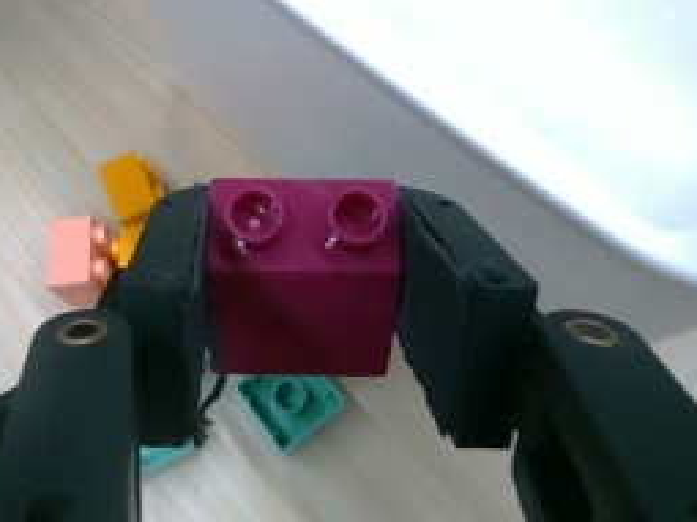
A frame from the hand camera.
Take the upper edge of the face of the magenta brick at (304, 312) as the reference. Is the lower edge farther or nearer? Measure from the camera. farther
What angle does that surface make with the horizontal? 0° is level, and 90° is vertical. 57°
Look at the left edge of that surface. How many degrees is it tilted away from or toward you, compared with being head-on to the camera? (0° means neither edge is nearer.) toward me by 2°
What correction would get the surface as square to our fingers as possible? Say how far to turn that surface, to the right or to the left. turn it to the right by 3°
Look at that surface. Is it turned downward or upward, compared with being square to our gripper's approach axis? downward
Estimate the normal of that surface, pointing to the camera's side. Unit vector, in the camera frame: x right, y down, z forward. x=0.09, y=0.61, z=-0.79
